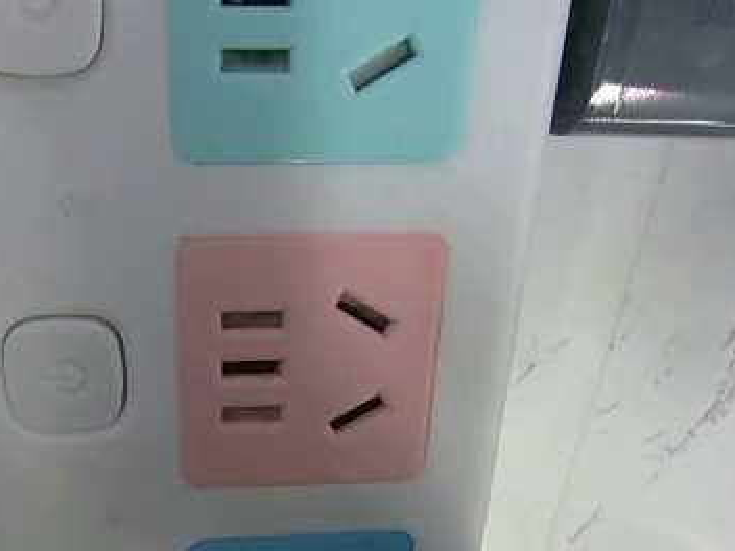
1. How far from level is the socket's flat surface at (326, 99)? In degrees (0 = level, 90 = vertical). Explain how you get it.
Normal (right, down, forward): (0.26, 0.22, -0.94)
Up: (0.58, 0.22, -0.78)
Result: 21 deg
